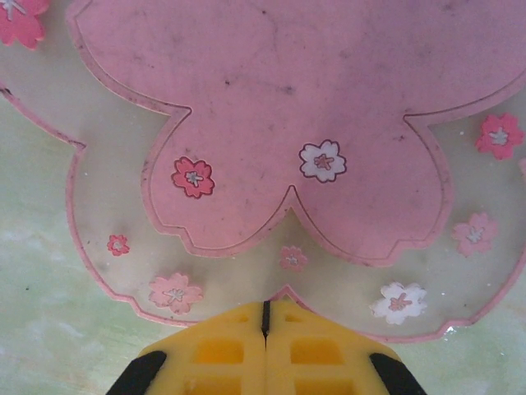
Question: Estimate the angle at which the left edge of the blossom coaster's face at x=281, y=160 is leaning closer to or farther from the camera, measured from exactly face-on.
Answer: 2 deg farther

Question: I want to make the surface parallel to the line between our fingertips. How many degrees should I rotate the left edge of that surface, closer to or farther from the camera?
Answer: Turn it 4 deg closer to the camera

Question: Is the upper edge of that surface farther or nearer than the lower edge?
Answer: Nearer

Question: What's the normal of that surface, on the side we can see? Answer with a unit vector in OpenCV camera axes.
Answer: [-0.09, 0.36, -0.93]

